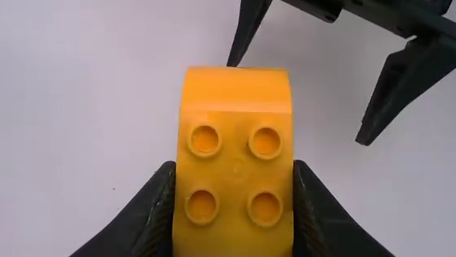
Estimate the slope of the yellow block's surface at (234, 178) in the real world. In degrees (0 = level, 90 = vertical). 15 deg
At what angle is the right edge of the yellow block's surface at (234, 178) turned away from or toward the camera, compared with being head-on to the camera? toward by 2 deg
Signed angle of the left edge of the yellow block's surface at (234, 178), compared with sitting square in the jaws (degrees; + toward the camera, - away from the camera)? -3
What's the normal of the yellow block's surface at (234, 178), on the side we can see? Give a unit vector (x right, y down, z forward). x=-0.06, y=-0.01, z=-1.00
